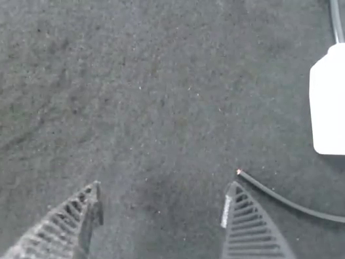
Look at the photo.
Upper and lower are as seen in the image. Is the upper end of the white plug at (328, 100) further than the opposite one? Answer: yes
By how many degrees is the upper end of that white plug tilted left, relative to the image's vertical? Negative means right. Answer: 0
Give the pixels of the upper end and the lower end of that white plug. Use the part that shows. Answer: (327, 45) and (328, 154)
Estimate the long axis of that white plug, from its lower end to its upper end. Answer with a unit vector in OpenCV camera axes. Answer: x=0.02, y=-0.99, z=0.13
